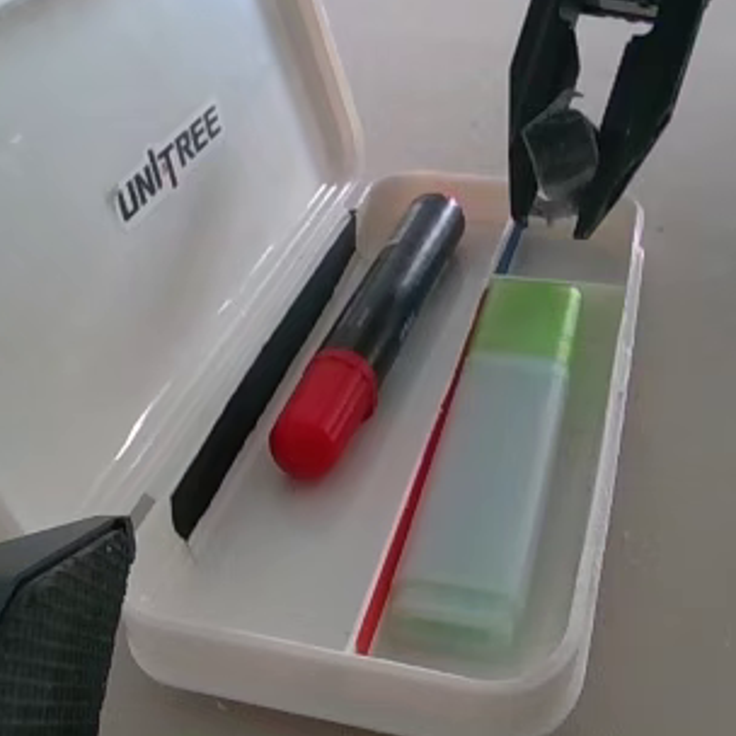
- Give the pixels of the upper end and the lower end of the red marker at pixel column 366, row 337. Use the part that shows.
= column 449, row 197 and column 287, row 473
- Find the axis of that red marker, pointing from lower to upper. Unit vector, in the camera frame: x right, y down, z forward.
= (0.32, -0.56, 0.77)
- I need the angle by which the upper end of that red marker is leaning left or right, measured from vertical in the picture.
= Right by 31°
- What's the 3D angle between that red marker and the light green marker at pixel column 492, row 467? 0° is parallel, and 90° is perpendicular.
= 4°
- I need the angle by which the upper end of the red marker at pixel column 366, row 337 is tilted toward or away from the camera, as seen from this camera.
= Away by 53°
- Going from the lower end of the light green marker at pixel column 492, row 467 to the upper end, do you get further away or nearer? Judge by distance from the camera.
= Further away
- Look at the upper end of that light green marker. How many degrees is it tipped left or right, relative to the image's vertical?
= Right by 16°
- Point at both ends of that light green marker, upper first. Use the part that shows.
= column 544, row 279 and column 440, row 652
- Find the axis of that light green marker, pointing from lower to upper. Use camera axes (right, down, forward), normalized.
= (0.28, -0.60, 0.75)
